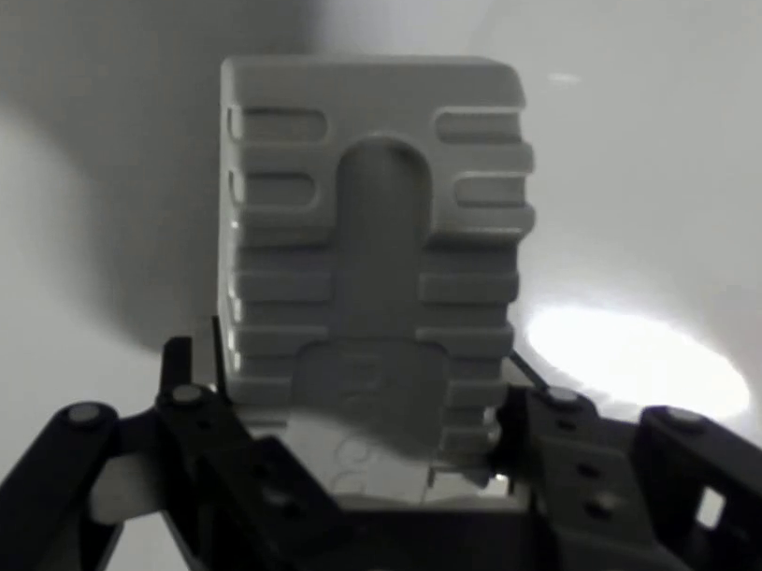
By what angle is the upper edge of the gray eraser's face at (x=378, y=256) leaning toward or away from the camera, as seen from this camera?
Toward by 9 degrees
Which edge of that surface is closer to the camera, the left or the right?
Left
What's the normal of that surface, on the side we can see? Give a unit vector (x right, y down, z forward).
(0.27, 0.20, -0.94)
